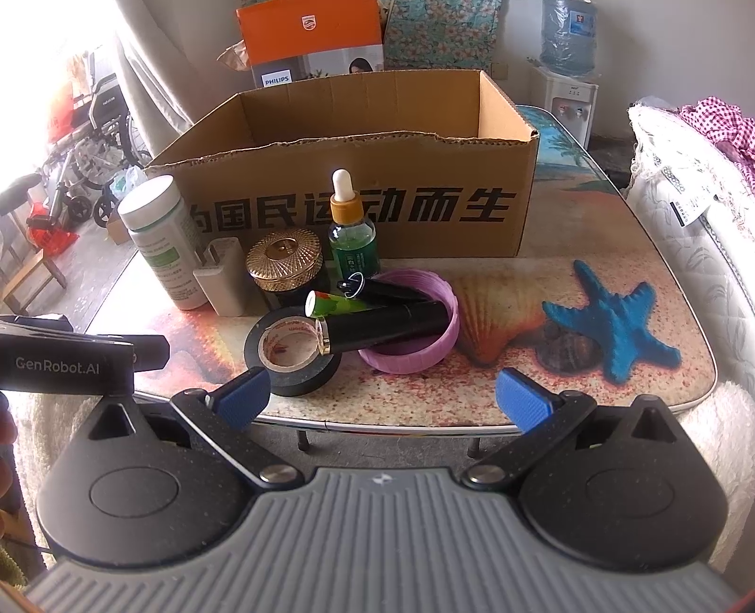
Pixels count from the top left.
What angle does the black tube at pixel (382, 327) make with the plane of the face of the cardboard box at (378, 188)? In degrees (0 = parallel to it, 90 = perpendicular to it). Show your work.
Ends: right (448, 314); left (317, 338)
Axis, left to right (right, down, forward): (0.93, -0.15, 0.35)
Other normal: (-0.08, 0.80, -0.60)
Result: 23°.
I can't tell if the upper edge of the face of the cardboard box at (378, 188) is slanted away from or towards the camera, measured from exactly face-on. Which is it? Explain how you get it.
Normal (right, down, forward): (-0.08, 0.80, -0.60)
Result: Towards the camera.
